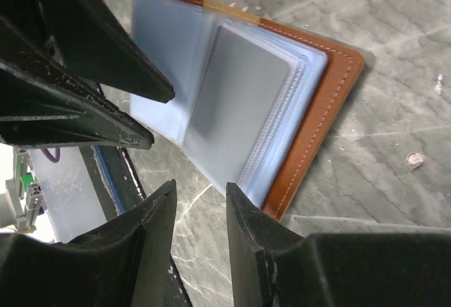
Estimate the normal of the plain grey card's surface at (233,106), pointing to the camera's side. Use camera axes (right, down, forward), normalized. (-0.71, 0.18, -0.68)
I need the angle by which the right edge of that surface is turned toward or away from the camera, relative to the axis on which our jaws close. toward by 47 degrees
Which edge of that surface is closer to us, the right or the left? right
